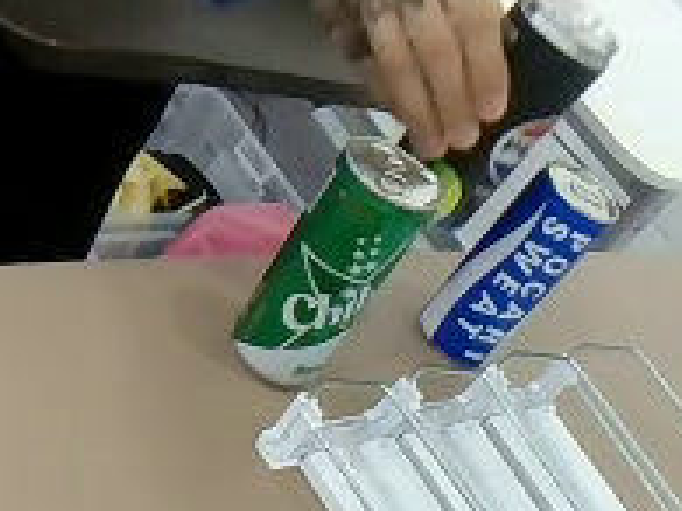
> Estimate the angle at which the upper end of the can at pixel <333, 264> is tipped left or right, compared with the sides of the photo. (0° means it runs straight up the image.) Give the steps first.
Ends: upper <407, 152>; lower <261, 376>
Result: 33° right
